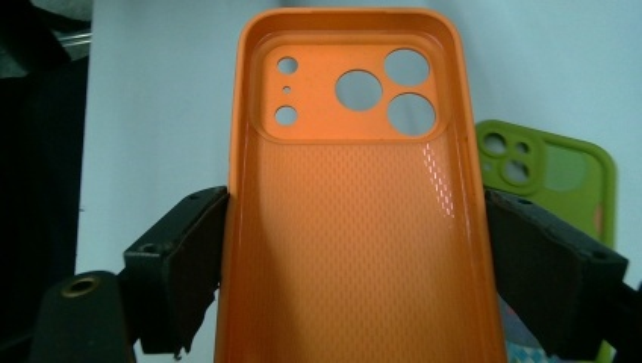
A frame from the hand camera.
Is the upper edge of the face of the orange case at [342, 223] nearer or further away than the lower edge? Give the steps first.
Normal (right, down, forward): [0.01, -0.29, -0.96]
Result: further away
